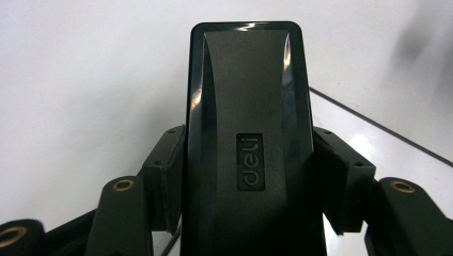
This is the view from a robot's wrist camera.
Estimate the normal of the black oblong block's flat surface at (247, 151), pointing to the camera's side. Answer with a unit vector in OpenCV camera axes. [0.01, -0.27, -0.96]
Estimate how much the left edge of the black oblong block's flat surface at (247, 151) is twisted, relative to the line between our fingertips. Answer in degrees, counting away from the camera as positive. -1
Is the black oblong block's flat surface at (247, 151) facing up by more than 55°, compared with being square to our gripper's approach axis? no
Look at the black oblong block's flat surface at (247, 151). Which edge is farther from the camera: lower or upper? upper
